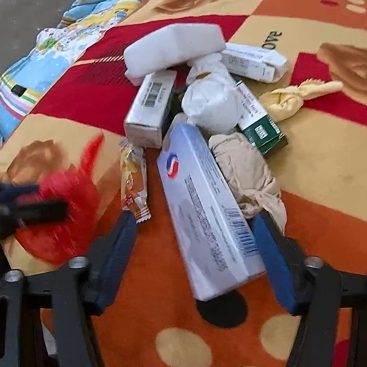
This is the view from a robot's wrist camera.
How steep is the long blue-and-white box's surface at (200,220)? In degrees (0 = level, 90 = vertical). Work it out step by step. Normal (right, down, forward): (-0.80, -0.07, -0.60)
Up: (-0.31, -0.43, -0.85)
Result: 38 degrees
